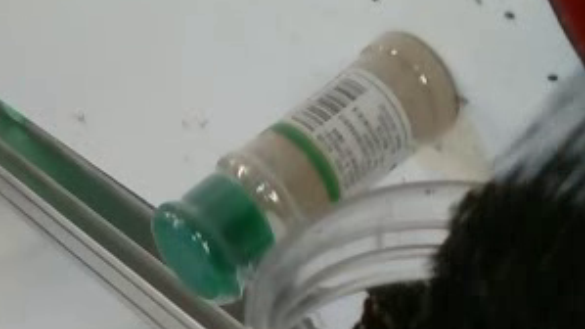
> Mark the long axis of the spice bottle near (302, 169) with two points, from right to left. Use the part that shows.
(438, 59) and (174, 272)
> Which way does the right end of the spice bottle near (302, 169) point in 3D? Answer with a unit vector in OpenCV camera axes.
(0.69, -0.54, 0.47)
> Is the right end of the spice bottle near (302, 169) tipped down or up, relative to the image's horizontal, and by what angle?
39 deg up.
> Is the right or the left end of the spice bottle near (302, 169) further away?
Right.
